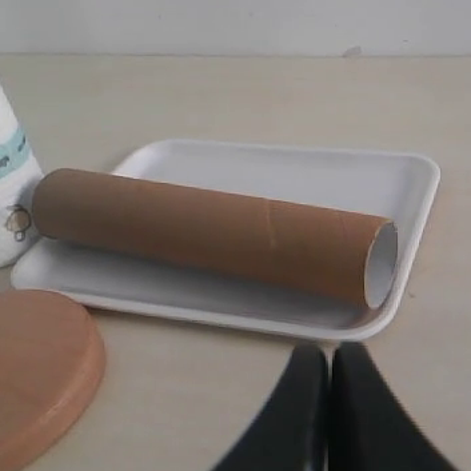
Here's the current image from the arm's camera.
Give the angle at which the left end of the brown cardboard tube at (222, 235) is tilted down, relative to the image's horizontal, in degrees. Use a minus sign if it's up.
-11
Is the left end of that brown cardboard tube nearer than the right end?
No.
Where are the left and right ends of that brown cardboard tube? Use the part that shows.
(32, 199) and (395, 269)
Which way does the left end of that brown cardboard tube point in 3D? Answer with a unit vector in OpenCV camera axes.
[-0.81, -0.16, 0.56]
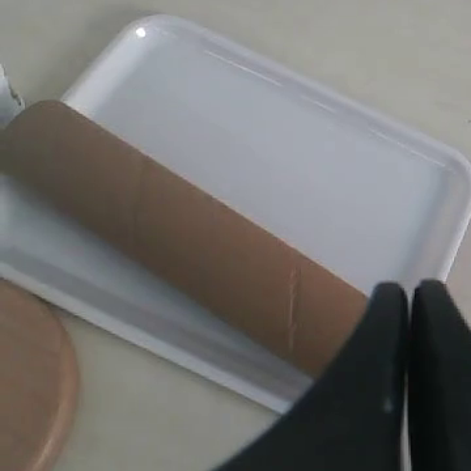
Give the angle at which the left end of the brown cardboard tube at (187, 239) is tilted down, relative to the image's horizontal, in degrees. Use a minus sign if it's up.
-34
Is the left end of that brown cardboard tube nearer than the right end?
No.
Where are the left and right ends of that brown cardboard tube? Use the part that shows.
(12, 120) and (342, 344)
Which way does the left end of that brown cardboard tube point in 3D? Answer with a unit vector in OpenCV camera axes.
[-0.79, -0.56, 0.26]
